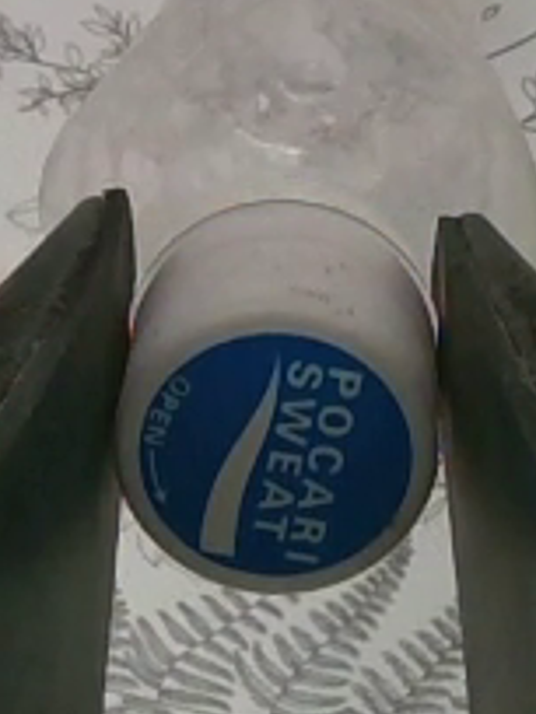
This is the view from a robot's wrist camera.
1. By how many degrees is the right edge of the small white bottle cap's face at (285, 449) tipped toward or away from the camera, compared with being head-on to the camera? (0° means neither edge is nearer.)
toward by 1 degree
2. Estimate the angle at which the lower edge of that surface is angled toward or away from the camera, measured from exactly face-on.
away by 26 degrees
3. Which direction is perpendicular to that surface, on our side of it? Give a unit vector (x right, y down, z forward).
(-0.03, 0.38, -0.93)
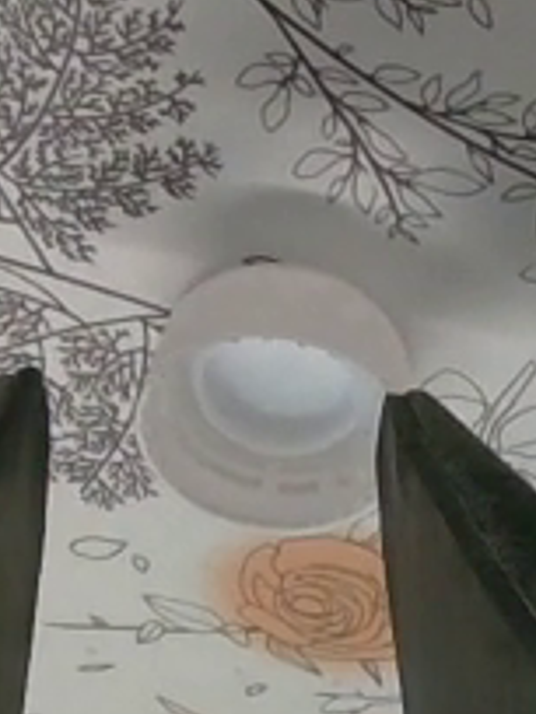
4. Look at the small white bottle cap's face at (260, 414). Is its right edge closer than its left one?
yes
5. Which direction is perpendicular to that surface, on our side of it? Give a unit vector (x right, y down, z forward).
(-0.19, 0.55, -0.81)
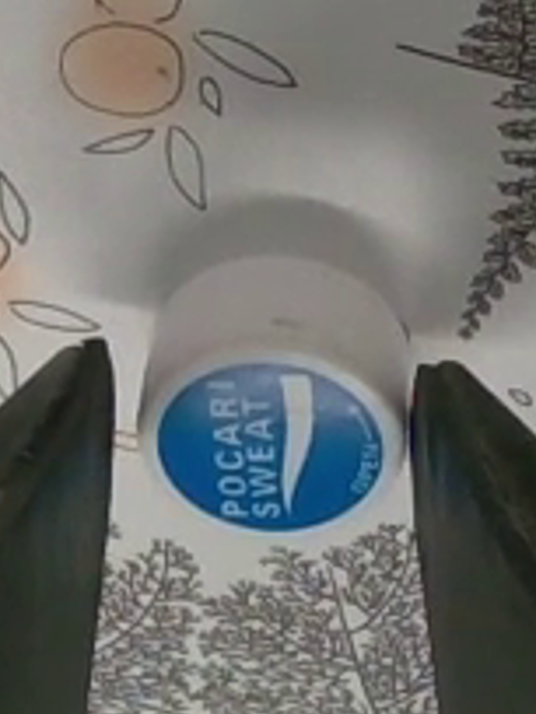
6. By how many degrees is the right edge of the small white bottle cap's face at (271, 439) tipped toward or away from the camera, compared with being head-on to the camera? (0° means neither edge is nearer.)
toward by 2 degrees
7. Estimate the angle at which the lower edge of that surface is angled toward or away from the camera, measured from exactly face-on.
away by 31 degrees
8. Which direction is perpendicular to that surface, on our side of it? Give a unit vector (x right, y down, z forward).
(-0.03, 0.46, -0.89)
